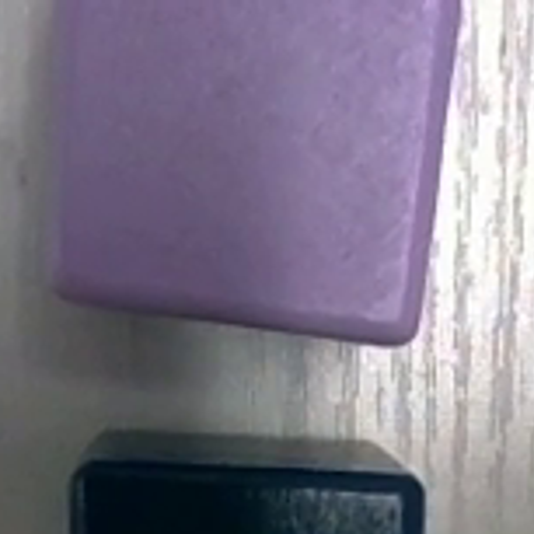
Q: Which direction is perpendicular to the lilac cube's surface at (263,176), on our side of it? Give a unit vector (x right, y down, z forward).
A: (0.07, -0.01, -1.00)
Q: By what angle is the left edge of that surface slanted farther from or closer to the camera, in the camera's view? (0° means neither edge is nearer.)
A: 4° closer
